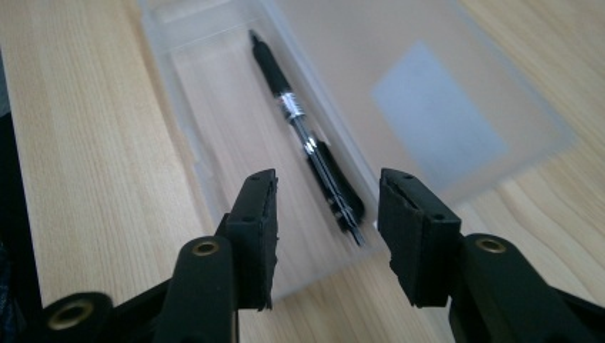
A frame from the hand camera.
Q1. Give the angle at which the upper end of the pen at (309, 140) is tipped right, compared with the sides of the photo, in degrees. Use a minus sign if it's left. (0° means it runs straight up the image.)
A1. -29

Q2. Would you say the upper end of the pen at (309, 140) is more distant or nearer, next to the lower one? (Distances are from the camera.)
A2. more distant

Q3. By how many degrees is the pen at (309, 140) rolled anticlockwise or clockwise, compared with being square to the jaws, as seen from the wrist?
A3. 33 deg anticlockwise

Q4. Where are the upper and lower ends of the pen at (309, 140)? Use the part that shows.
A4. (248, 33) and (366, 243)

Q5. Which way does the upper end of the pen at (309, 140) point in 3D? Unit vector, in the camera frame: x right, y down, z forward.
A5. [-0.45, -0.84, 0.30]

